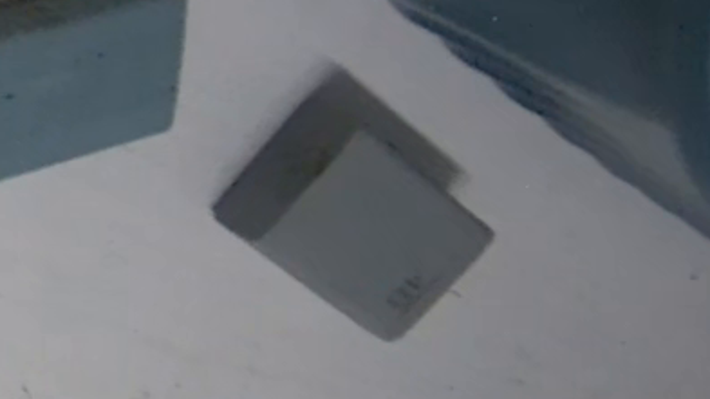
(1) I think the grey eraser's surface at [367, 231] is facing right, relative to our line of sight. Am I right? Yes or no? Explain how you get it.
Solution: Normal (right, down, forward): [0.70, 0.48, -0.52]
Result: yes
